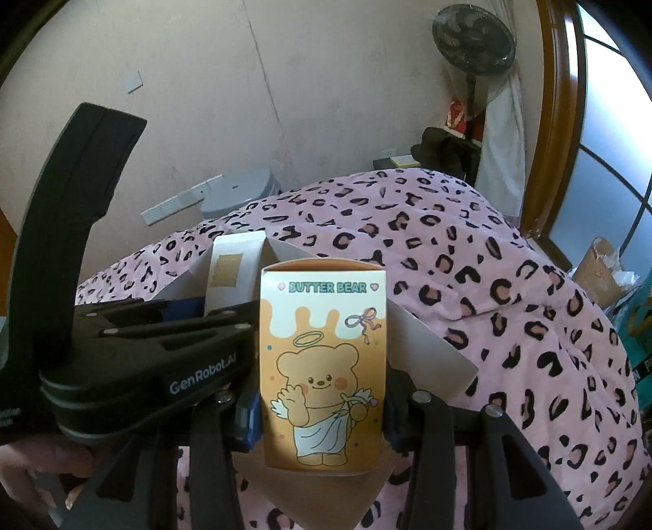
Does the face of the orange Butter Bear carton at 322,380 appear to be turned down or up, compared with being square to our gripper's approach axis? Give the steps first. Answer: Normal (right, down, forward): [-0.03, -0.26, -0.96]
Fingers: [-0.02, -0.19, 0.98]
Result: Up.
